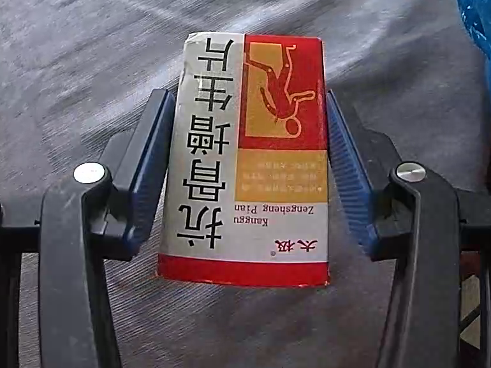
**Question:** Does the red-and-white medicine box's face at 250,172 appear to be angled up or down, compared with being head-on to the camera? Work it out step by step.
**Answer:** Normal (right, down, forward): (0.06, -0.19, -0.98)
Result: up

